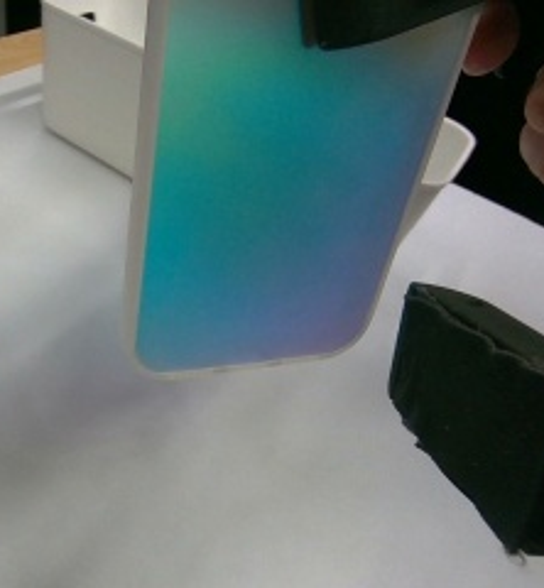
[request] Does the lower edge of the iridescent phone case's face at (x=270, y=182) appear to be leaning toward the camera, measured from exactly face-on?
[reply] no
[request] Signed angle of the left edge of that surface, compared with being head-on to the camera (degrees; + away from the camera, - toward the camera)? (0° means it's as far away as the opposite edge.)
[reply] -24
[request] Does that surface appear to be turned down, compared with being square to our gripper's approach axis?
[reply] yes
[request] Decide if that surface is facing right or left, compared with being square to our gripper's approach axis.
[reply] right
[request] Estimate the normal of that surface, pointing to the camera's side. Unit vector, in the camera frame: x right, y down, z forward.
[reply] (0.37, 0.55, -0.75)
